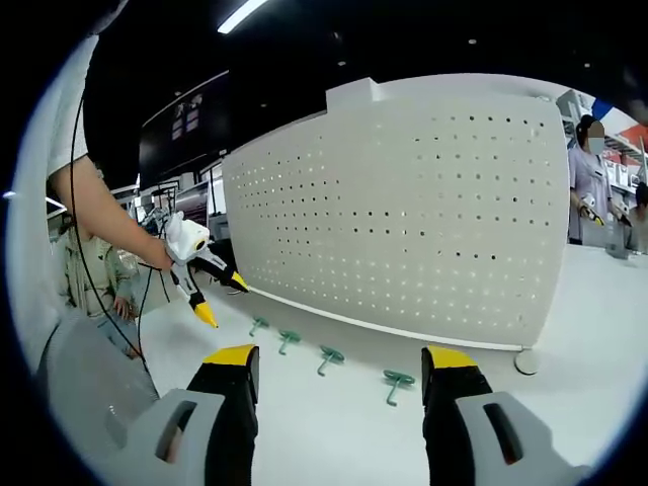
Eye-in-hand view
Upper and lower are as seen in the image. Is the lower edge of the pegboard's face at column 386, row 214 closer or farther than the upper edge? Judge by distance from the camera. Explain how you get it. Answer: Normal (right, down, forward): x=-0.58, y=0.26, z=-0.77
Result: farther
